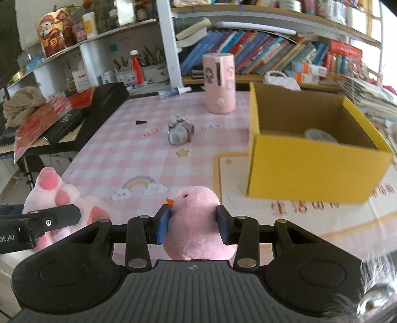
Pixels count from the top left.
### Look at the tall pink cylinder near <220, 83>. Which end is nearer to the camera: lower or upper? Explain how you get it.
Ends: lower <223, 114>; upper <217, 52>
Axis, upper to lower (right, down, forward): (0.12, 0.76, 0.64)
Result: the upper end

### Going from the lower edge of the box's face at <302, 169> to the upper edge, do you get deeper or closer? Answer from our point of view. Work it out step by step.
Normal (right, down, forward): (-0.20, 0.67, -0.71)
Result: closer

